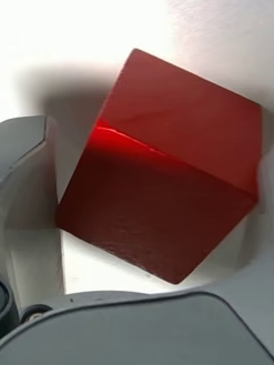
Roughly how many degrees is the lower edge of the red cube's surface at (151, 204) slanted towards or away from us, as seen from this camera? away by 38°
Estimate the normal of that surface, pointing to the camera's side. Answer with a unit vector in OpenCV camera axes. [-0.17, 0.56, -0.81]
